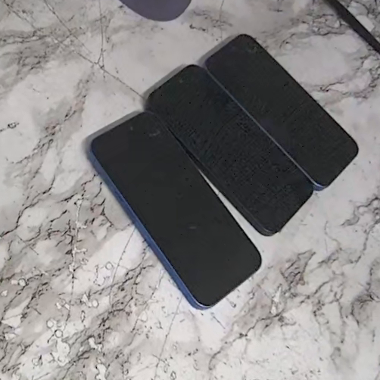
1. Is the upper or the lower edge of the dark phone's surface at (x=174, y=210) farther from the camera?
upper
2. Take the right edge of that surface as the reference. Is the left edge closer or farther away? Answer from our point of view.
closer
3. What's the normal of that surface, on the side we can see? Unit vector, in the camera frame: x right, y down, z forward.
[0.42, -0.45, -0.78]
